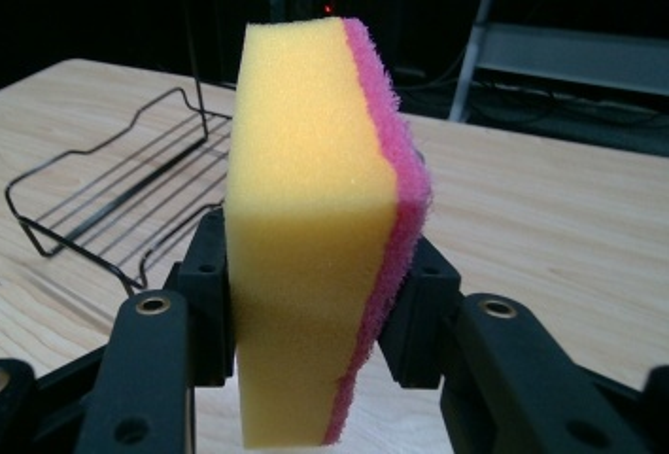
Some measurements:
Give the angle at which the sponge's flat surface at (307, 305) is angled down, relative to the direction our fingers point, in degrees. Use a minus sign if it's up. 21
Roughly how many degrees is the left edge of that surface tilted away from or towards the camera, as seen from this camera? towards by 4°
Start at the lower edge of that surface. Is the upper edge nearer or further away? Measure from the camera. nearer
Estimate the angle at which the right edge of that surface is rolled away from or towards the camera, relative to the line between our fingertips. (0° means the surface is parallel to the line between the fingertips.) towards by 2°
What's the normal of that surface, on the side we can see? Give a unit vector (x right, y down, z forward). x=0.10, y=0.62, z=-0.78
